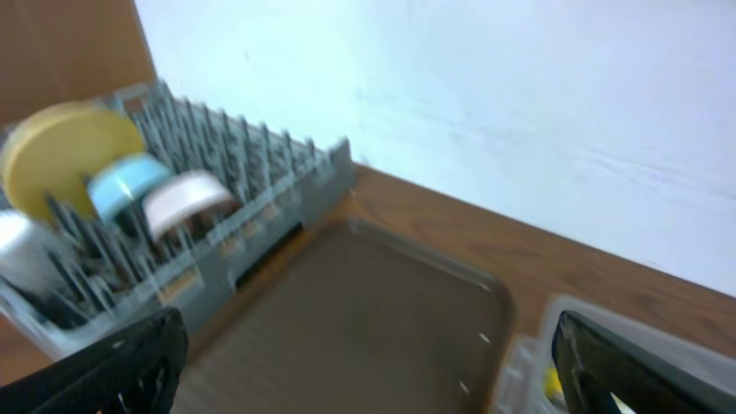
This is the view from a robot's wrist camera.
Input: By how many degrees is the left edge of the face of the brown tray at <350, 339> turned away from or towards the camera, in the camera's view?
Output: 0 deg.
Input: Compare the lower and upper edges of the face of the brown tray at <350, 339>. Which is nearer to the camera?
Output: Lower.
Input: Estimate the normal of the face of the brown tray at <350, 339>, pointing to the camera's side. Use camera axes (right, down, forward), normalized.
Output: (0.03, -0.78, -0.63)
